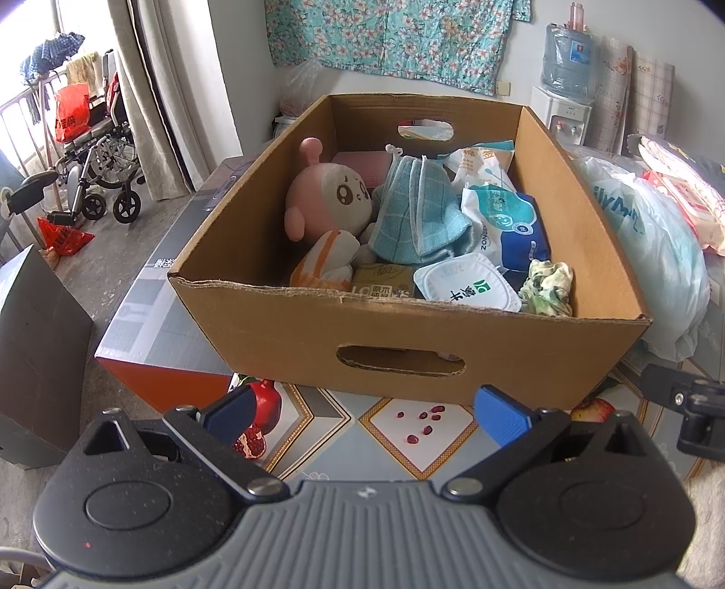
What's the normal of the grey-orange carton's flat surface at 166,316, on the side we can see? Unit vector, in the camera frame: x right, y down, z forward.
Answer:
x=-0.08, y=-0.67, z=-0.74
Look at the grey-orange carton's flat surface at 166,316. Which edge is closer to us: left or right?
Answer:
right
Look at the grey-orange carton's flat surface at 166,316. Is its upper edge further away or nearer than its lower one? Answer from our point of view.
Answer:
further away
